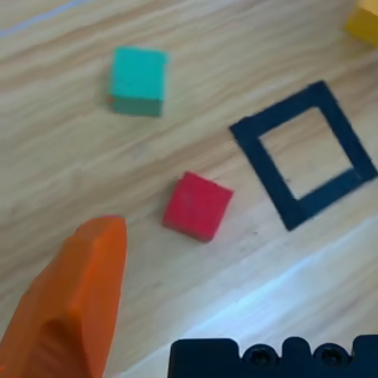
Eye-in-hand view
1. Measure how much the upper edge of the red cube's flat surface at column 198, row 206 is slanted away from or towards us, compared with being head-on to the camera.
7 degrees away.
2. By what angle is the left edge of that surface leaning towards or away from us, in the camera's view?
4 degrees towards.
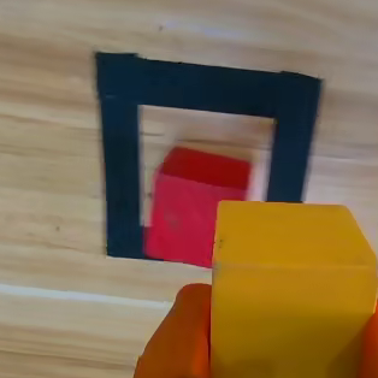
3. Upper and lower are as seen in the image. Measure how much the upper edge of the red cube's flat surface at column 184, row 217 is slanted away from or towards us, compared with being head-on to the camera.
21 degrees towards.
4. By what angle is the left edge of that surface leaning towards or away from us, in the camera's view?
13 degrees away.
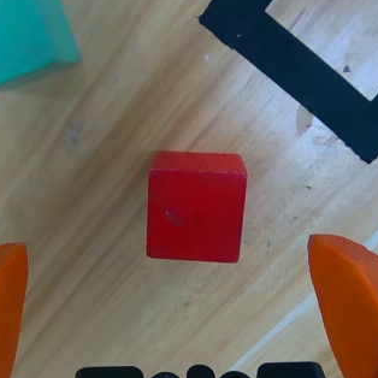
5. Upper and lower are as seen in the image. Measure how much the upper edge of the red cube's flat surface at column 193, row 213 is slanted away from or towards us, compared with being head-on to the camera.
18 degrees towards.
